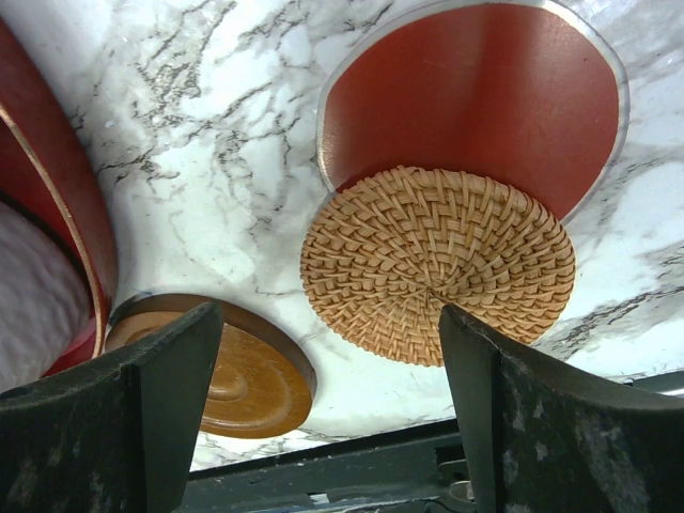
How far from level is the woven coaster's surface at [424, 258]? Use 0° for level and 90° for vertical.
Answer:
3 degrees
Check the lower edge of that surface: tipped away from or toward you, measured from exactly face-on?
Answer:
Away
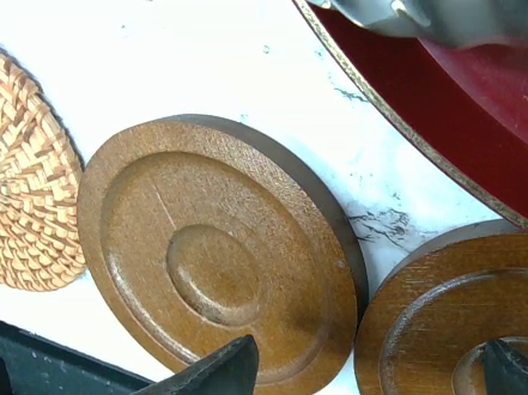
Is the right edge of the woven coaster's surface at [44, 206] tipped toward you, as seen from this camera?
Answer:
Yes
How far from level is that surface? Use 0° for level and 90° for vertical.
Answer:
5 degrees
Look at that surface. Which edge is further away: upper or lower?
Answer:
Lower
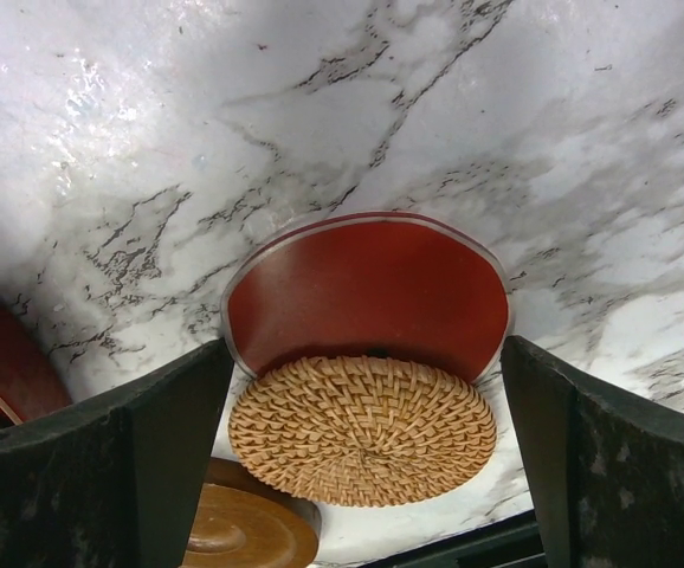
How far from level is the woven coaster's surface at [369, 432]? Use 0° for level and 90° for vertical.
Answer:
3 degrees
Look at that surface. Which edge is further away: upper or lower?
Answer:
Lower
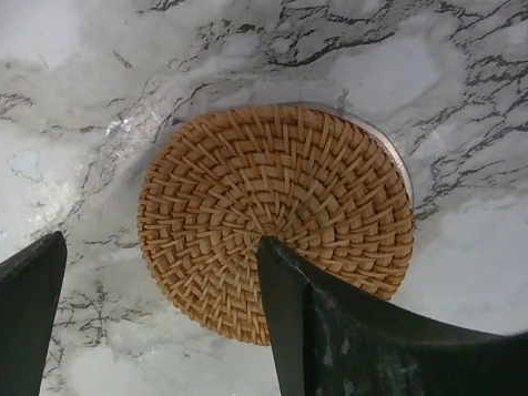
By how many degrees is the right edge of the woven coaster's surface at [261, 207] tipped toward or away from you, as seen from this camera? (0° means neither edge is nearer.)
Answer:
Toward by 3 degrees
